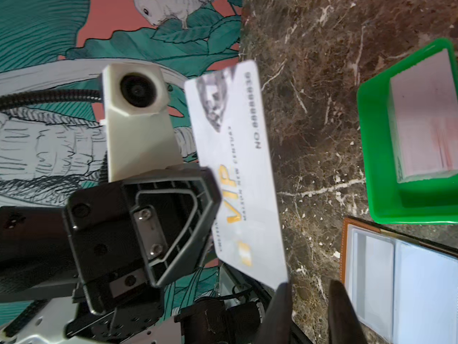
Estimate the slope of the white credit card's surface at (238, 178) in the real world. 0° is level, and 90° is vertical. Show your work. Normal (right, down, forward): x=-0.84, y=0.22, z=-0.50
Up: x=-0.95, y=-0.04, z=-0.30
Result: 20 degrees
